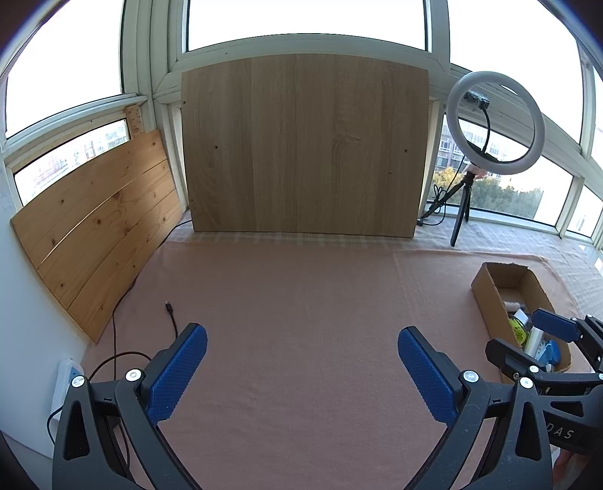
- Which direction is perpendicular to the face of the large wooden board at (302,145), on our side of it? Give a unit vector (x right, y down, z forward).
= x=-0.06, y=0.44, z=-0.90
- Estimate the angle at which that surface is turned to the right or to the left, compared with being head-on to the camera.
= 3 degrees left
